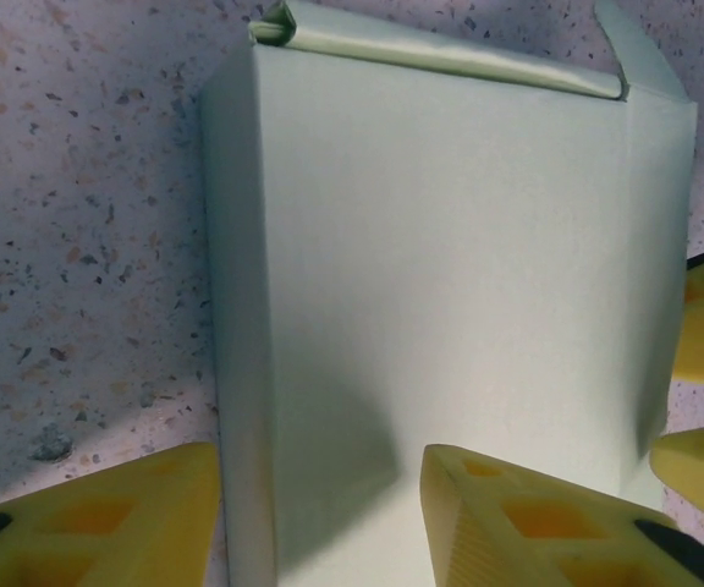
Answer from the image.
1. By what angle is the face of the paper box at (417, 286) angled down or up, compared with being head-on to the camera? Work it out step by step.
Normal (right, down, forward): (0.53, 0.01, -0.85)
Result: 0°
